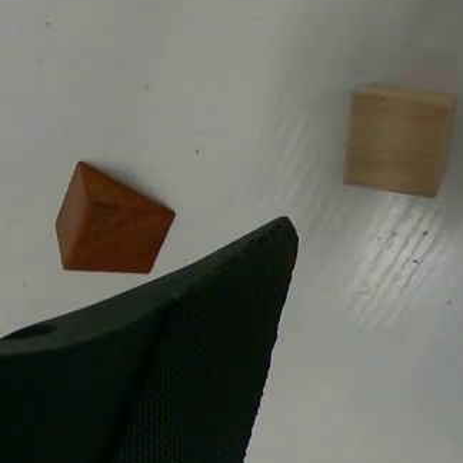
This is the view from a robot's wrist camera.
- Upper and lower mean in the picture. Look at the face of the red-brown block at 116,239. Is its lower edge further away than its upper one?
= yes
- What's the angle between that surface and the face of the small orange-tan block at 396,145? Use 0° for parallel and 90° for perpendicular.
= 44°
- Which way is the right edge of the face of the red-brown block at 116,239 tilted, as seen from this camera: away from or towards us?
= away from us
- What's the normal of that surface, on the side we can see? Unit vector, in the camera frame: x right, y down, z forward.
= x=0.31, y=0.50, z=-0.81
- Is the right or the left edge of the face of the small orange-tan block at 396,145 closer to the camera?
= the right edge
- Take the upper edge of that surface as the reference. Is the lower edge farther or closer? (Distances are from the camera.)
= farther
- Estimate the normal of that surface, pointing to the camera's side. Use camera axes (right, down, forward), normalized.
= x=-0.42, y=0.33, z=-0.84
